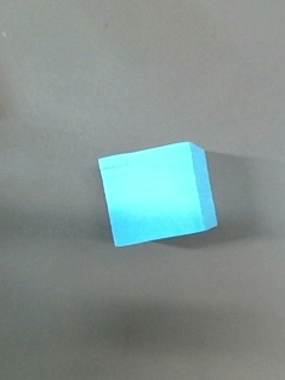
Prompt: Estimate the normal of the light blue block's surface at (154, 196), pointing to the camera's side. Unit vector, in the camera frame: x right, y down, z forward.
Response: (-0.28, -0.02, -0.96)

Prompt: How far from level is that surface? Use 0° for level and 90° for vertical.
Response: 2°

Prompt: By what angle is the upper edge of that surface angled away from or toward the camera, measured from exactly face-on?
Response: 0°

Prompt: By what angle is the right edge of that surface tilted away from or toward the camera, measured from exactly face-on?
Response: toward by 15°

